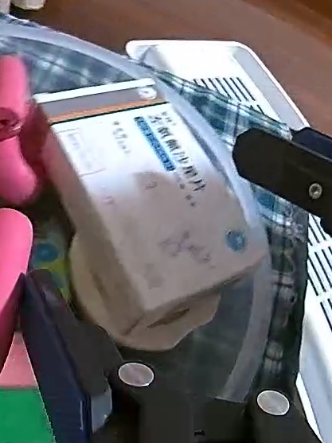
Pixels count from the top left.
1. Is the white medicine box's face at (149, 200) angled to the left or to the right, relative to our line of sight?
Right
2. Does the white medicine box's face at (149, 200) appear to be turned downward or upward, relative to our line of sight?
Up
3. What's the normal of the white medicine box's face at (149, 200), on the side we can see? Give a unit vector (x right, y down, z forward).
(0.40, -0.51, -0.76)
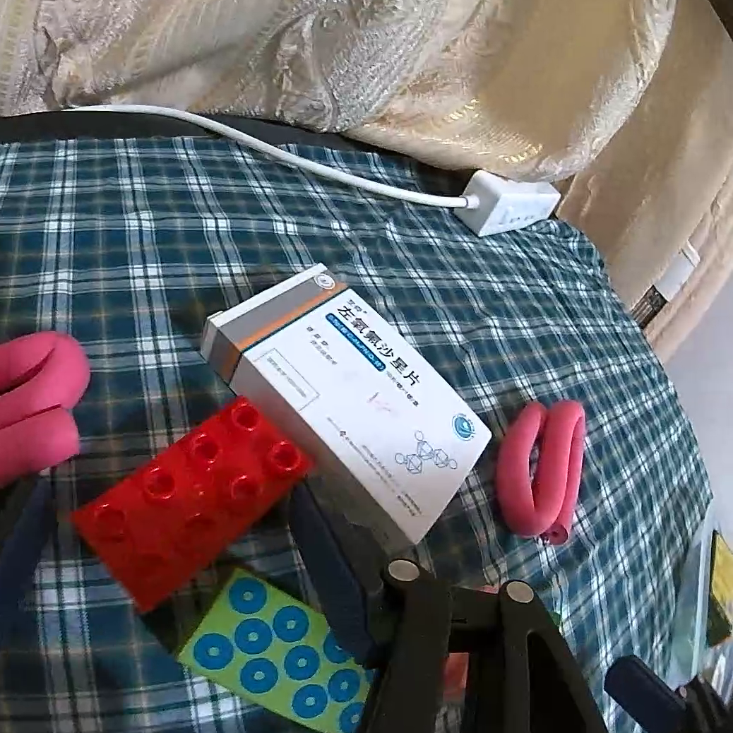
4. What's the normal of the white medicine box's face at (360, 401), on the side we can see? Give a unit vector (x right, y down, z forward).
(0.45, -0.56, -0.70)
